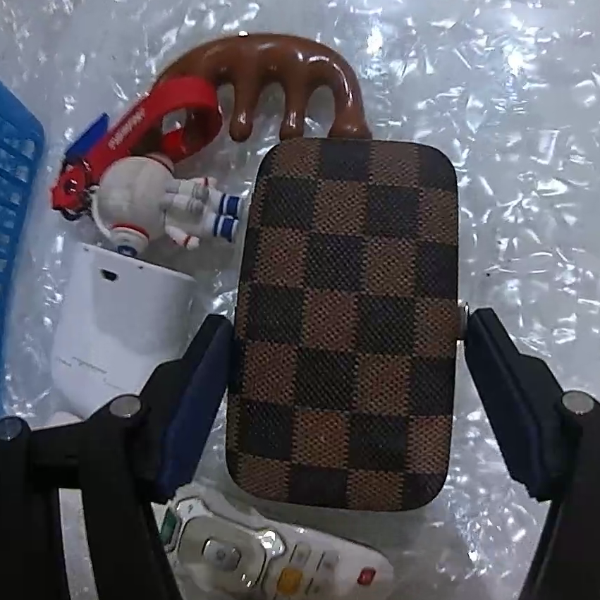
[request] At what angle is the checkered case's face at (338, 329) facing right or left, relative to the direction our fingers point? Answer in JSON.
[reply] {"direction": "right", "degrees": 2}
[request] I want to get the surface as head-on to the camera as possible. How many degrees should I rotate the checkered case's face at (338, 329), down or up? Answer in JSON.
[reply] {"turn": "down", "degrees": 6}
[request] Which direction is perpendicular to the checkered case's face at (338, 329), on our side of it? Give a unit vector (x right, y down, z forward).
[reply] (-0.08, -0.17, -0.98)
